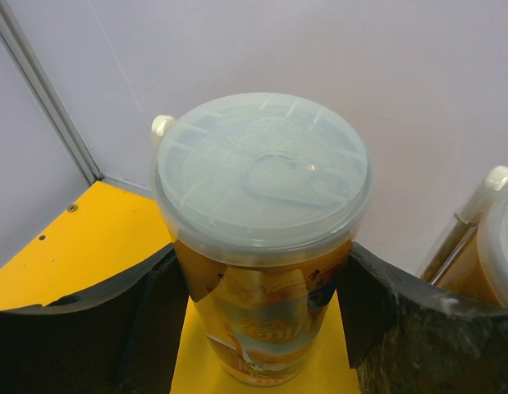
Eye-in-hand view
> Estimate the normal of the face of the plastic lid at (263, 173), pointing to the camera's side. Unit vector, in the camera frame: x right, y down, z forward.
[-0.03, -0.65, -0.76]
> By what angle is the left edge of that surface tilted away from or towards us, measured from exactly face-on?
Away from us by 1°.
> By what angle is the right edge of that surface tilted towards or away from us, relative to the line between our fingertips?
0°.
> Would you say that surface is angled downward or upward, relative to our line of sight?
Upward.
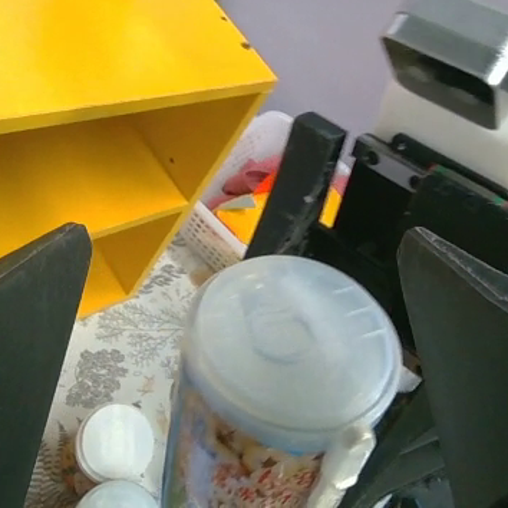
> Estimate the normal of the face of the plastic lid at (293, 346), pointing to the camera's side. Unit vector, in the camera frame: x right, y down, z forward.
[0.15, -0.71, -0.68]
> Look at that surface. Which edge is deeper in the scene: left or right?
The right edge.
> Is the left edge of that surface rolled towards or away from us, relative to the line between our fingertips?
Towards us.
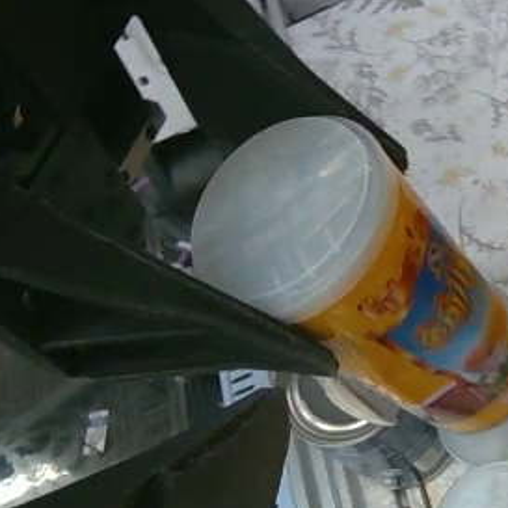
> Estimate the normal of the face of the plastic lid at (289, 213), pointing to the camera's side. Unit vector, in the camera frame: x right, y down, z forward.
[-0.50, -0.45, -0.74]
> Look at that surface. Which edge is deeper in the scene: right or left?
The left edge.
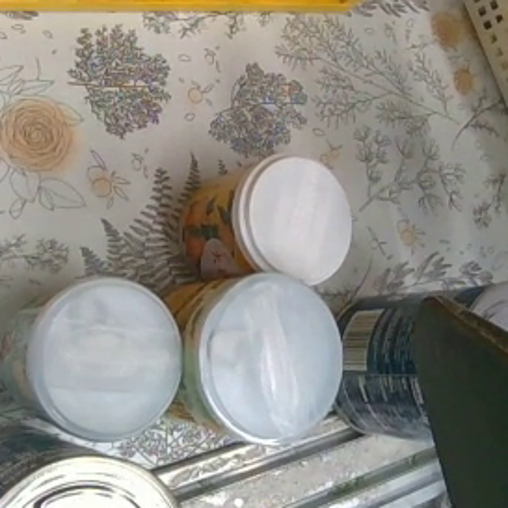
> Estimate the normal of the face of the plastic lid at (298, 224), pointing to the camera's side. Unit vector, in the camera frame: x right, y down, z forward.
[0.52, -0.09, -0.85]
